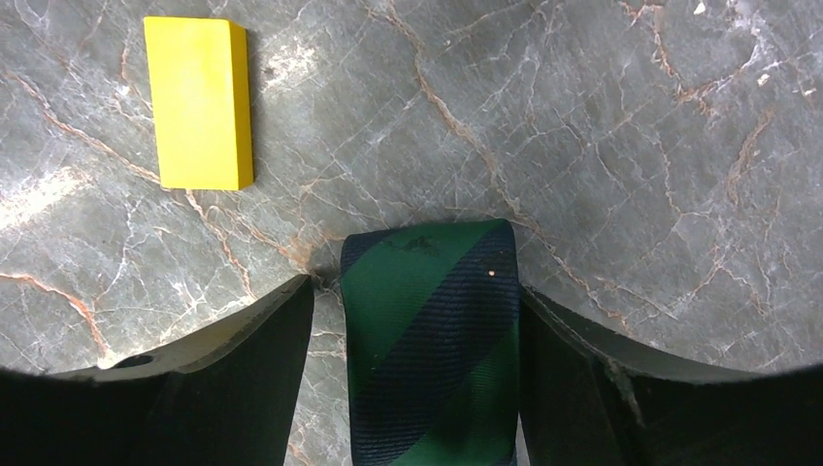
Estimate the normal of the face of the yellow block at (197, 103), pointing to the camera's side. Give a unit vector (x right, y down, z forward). (0.01, 0.25, -0.97)
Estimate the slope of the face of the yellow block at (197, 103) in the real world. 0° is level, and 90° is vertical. 1°
